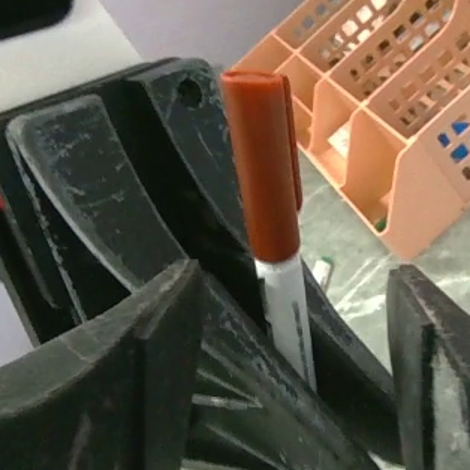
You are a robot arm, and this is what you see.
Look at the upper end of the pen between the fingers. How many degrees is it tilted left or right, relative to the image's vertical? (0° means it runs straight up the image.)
Left by 8°
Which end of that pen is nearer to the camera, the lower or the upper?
The upper end
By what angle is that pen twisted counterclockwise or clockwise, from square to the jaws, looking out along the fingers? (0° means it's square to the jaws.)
Counterclockwise by 4°
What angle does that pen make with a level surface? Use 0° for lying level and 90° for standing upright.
58°
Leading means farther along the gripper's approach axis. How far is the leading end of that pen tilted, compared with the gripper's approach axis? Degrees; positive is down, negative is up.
-72
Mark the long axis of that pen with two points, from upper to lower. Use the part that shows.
(253,68) and (297,389)
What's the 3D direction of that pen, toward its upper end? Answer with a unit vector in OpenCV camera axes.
x=-0.15, y=-0.81, z=-0.56
